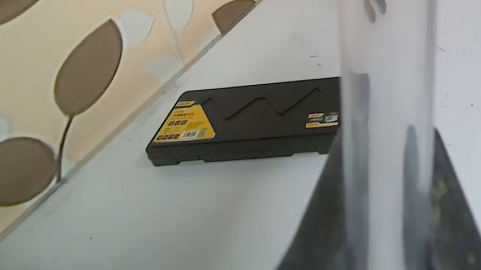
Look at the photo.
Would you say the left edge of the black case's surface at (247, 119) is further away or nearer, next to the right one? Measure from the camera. further away
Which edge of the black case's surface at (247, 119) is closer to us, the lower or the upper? lower
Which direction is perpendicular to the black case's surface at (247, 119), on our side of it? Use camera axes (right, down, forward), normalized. (-0.34, -0.66, -0.67)
